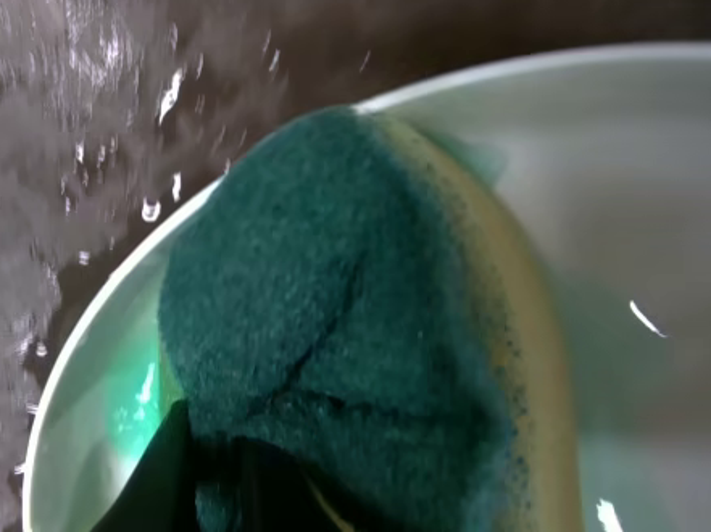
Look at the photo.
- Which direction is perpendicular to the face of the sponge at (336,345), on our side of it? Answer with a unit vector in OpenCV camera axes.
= [0.18, 0.00, -0.98]
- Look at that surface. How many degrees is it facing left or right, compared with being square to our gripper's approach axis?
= left by 4 deg
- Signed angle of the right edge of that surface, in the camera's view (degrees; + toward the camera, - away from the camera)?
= -8
